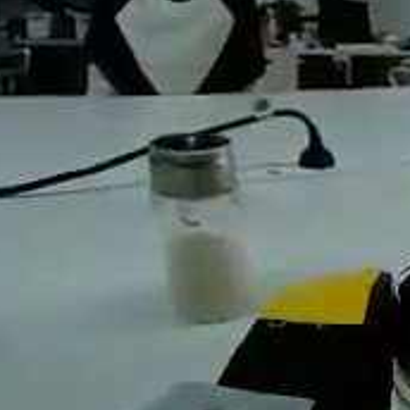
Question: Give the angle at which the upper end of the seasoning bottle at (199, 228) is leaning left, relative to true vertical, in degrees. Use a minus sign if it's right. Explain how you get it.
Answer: Ends: upper (189, 135); lower (217, 321)
Axis, lower to upper (right, down, forward): (-0.09, -0.93, -0.35)
Up: (-0.08, -0.94, -0.33)
Result: 1

